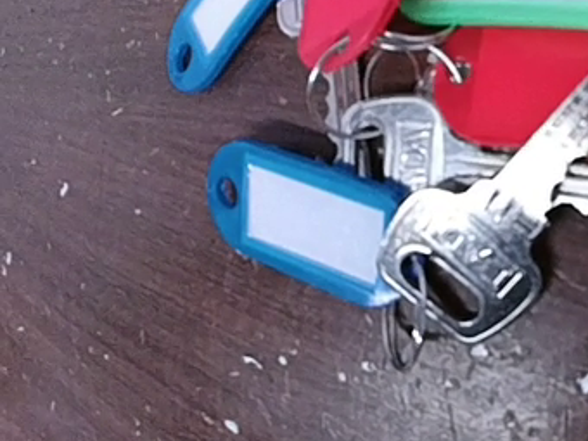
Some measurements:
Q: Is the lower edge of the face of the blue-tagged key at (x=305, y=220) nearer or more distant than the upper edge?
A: More distant.
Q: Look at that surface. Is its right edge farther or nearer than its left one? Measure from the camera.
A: Nearer.
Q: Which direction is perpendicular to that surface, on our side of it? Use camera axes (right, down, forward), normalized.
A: x=-0.64, y=0.22, z=-0.73
